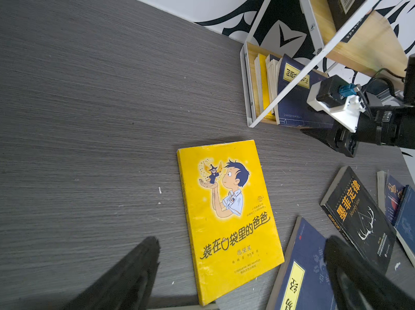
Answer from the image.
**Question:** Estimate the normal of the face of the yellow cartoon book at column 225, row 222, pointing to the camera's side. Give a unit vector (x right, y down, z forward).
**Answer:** [0.23, -0.30, -0.93]

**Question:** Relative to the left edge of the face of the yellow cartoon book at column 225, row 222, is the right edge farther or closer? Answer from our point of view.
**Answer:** farther

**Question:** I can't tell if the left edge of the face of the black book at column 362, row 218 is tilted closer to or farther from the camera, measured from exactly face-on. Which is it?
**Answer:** closer

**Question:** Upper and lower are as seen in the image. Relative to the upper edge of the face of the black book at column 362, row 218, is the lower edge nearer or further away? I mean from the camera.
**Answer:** nearer

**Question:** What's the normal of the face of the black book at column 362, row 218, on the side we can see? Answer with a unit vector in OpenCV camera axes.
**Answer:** [0.23, -0.29, -0.93]

